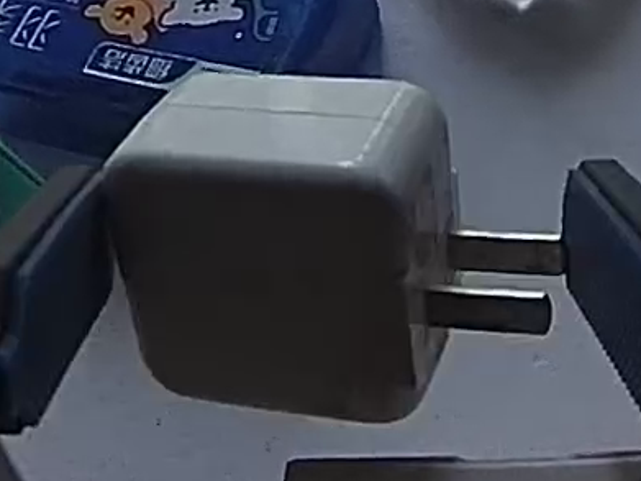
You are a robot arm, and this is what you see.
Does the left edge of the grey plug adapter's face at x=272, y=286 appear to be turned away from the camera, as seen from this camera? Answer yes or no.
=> Yes
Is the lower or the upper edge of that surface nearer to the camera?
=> The upper edge
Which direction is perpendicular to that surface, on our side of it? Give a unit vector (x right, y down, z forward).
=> [-0.27, 0.59, -0.76]
